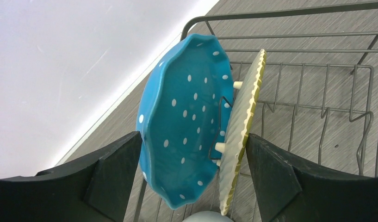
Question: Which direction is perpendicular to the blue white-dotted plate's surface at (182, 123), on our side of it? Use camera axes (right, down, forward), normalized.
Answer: (0.84, 0.12, -0.53)

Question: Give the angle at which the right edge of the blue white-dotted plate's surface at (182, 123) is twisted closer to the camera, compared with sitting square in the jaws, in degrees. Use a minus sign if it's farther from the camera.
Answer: -59

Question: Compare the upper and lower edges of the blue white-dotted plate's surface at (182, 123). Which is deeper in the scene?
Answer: Lower.

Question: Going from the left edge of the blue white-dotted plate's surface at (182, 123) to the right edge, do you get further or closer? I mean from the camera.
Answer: Further.

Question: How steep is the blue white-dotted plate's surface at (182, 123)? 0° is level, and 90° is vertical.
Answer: 87 degrees.

